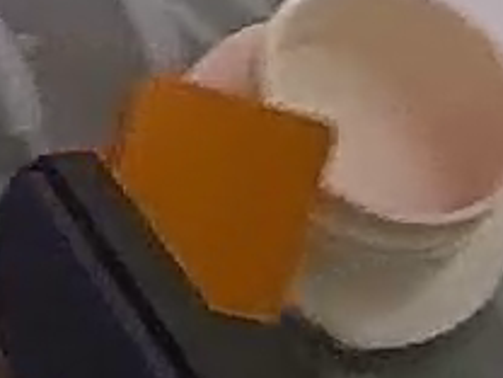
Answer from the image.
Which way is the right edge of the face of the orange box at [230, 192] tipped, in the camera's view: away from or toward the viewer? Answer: Away from the viewer
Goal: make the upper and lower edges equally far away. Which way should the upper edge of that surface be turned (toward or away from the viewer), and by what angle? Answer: Turn it 8 degrees away from the viewer
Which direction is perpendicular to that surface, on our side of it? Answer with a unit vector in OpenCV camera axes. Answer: x=0.31, y=0.13, z=-0.94
